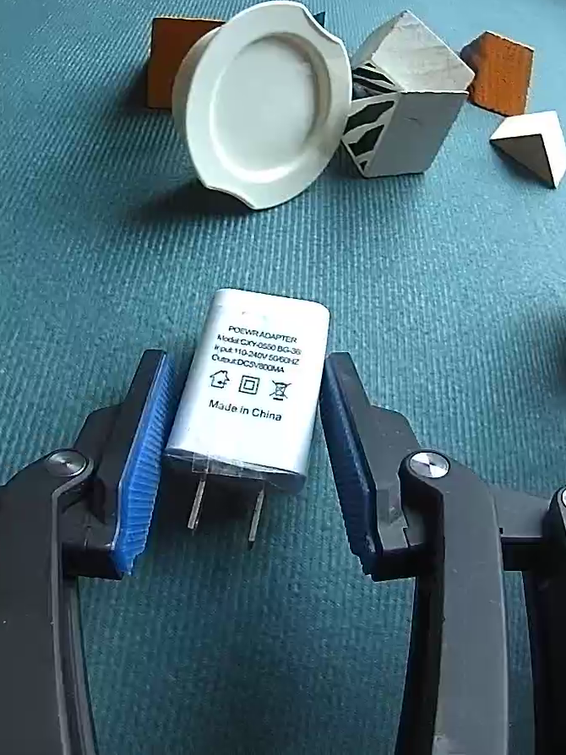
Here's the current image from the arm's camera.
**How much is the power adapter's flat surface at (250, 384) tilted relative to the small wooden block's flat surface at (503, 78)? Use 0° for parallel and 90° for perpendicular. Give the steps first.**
Normal (right, down, forward): (0.10, -0.44, -0.89)
Other normal: (0.03, 0.35, -0.94)
Result: 47°

